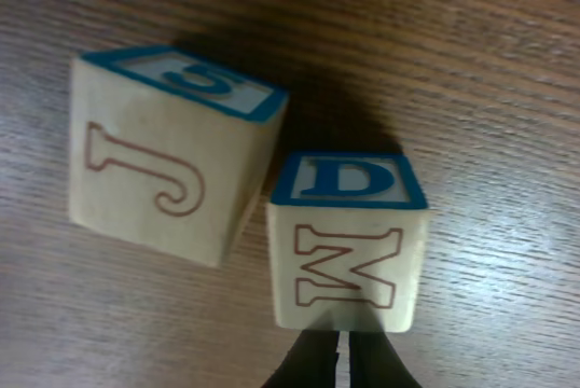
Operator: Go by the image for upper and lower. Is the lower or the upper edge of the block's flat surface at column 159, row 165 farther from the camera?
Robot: the lower edge
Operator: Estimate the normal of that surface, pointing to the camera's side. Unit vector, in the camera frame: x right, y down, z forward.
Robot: (-0.06, 0.38, -0.92)
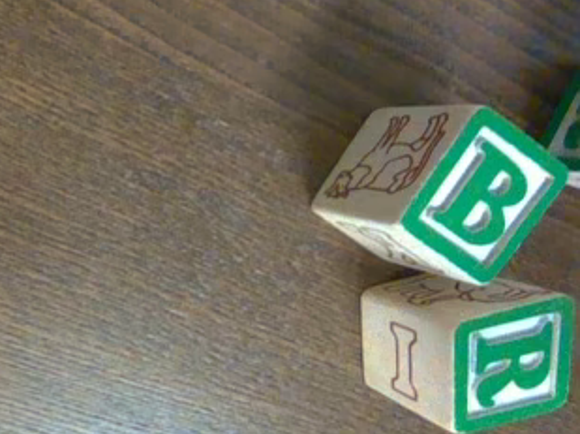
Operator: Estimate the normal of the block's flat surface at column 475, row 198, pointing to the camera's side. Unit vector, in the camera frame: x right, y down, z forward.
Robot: (0.52, 0.15, -0.84)
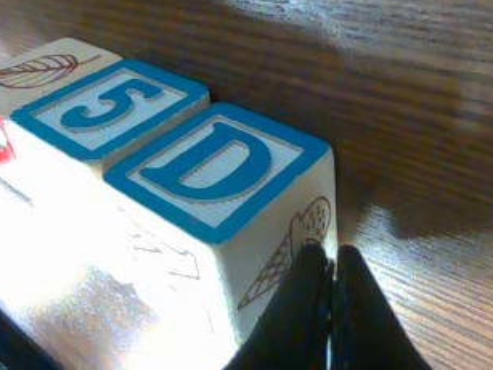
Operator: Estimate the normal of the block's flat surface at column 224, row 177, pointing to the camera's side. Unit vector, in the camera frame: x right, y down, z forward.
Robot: (-0.12, -0.77, -0.63)
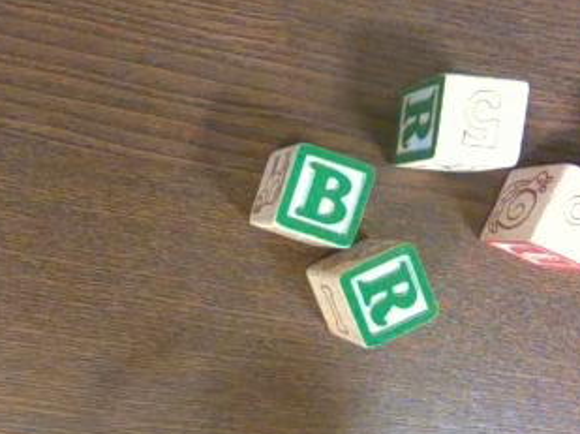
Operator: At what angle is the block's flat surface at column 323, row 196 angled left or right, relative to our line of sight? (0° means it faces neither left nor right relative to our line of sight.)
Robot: right by 22 deg
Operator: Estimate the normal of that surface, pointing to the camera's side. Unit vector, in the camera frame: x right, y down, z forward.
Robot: (0.33, 0.00, -0.95)
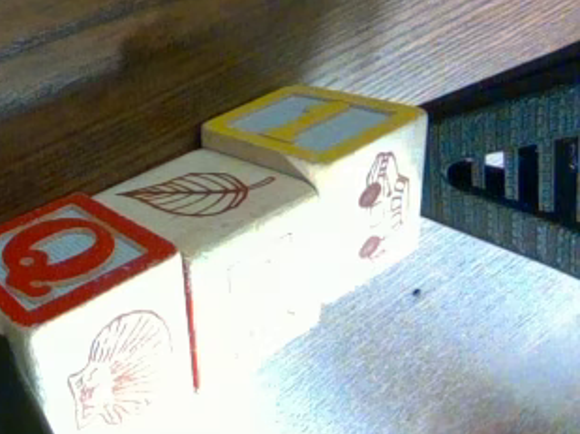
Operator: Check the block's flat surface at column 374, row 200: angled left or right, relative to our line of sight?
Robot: right
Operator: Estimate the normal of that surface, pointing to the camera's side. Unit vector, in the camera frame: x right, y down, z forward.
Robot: (0.78, 0.29, -0.55)
